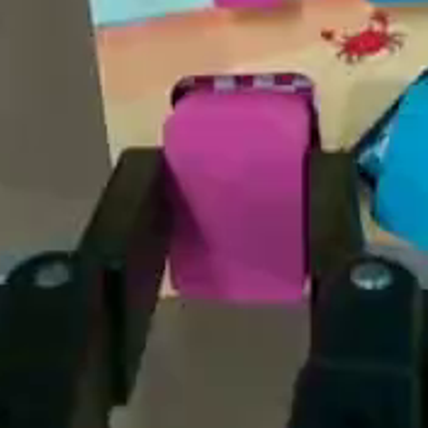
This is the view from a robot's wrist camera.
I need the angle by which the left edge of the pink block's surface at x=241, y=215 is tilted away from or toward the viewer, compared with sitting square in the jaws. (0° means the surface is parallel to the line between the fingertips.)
1° toward
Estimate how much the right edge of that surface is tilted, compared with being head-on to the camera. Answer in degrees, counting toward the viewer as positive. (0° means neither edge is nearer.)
3
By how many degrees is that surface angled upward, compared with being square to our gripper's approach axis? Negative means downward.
-3
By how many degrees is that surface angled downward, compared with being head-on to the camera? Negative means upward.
29
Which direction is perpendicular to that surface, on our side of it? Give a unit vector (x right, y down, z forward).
[-0.07, 0.48, -0.88]
